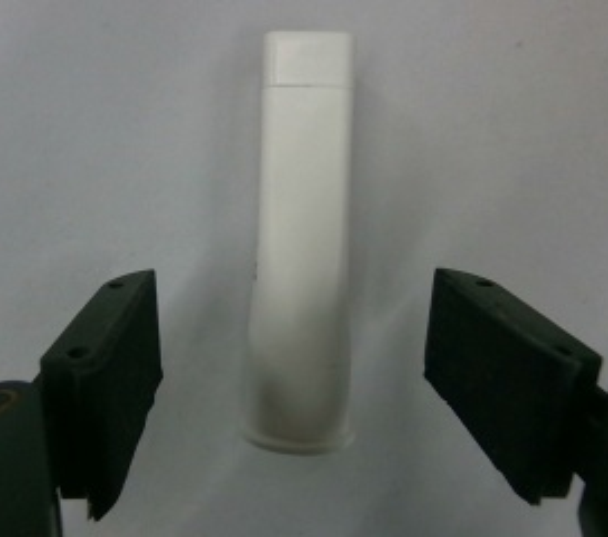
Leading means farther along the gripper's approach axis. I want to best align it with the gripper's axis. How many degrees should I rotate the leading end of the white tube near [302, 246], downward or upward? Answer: Turn it down by 73°
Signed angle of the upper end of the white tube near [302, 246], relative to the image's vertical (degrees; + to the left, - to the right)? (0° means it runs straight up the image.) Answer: -2
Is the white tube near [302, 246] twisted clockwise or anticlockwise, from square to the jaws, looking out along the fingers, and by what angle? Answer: Clockwise by 2°
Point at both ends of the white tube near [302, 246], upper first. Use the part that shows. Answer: [311, 31] and [293, 451]
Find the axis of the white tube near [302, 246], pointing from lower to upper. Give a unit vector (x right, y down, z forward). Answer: [0.04, -1.00, -0.01]
